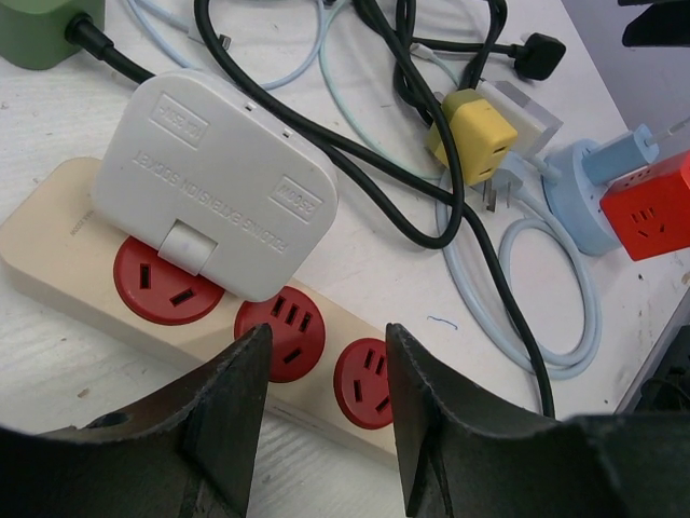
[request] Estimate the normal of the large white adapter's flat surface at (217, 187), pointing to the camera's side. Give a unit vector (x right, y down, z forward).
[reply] [-0.02, 0.49, -0.87]
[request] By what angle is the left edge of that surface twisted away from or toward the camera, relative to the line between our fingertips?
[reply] 1° away
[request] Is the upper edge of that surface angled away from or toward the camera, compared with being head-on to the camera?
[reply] Toward
